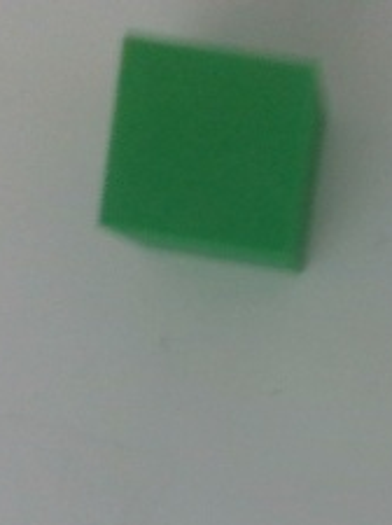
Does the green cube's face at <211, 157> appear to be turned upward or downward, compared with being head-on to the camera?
up

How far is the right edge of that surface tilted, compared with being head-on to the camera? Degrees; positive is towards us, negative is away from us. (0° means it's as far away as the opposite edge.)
10

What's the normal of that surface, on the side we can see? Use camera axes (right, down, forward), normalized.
x=-0.19, y=-0.14, z=-0.97

